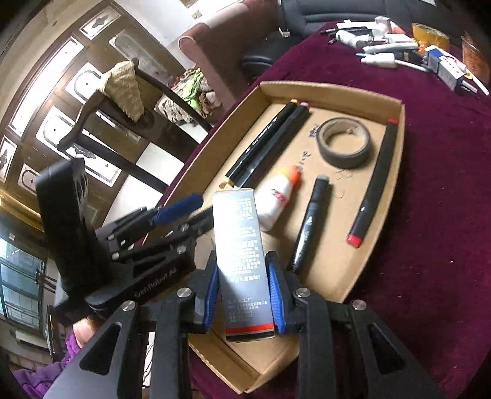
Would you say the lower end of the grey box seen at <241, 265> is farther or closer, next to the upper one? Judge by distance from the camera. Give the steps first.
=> Ends: lower <251, 339>; upper <233, 189>
Axis, upper to lower (right, down, forward): (0.12, 0.88, -0.45)
Result: Closer
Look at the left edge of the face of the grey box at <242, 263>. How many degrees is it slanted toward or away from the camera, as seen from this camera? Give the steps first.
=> Normal (right, down, forward): (0.02, -0.46, -0.89)
Result: 0°
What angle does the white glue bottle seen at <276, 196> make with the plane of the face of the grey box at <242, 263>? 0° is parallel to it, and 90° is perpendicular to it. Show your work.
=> Ends: lower <260, 230>; upper <292, 163>
Axis, upper to lower (right, down, forward): (-0.46, 0.82, -0.34)
Other normal: (0.02, -0.46, -0.89)
Result: 5°
